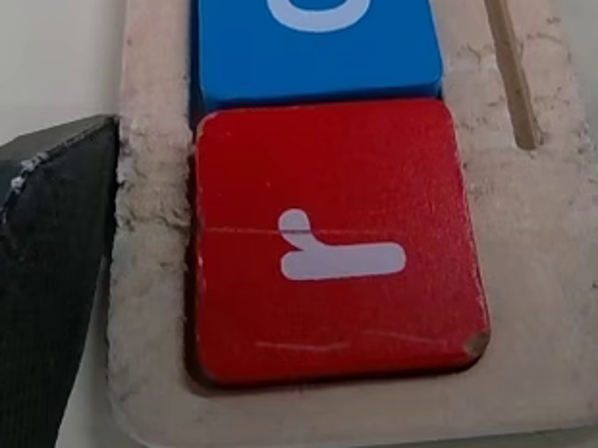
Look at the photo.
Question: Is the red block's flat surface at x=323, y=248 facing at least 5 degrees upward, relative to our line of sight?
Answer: Yes

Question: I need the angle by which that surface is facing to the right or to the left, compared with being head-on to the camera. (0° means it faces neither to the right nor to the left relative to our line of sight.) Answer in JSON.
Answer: {"direction": "none", "degrees": 0}

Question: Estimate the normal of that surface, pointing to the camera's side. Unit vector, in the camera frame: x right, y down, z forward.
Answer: x=-0.02, y=-0.31, z=-0.95

